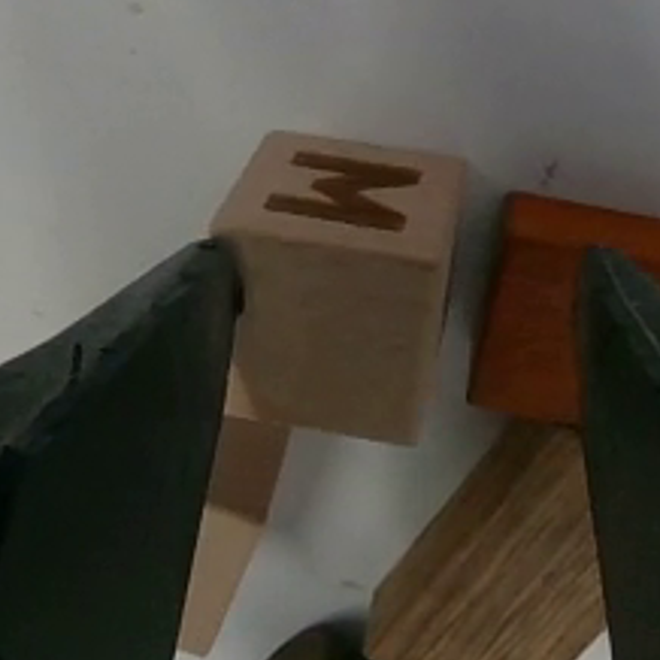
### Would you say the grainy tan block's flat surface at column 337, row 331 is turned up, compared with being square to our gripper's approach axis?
Yes

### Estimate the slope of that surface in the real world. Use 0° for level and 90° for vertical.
5 degrees

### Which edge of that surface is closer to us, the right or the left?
Right

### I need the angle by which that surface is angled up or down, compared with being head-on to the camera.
Down by 33 degrees

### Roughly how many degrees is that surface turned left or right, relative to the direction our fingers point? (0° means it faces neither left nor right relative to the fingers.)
Left by 8 degrees

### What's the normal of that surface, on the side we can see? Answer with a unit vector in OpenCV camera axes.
[-0.22, 0.53, -0.82]

